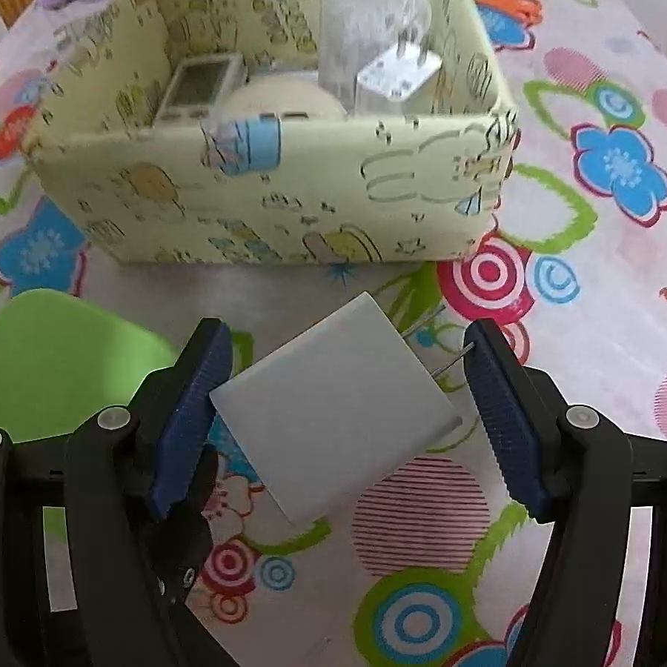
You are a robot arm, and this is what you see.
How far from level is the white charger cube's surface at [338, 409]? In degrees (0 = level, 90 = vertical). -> 8 deg
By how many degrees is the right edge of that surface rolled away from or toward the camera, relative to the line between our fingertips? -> toward the camera by 1 deg
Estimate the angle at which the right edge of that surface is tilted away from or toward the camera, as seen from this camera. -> toward the camera by 2 deg
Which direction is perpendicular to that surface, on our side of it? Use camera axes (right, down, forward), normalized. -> (-0.04, -0.20, -0.98)
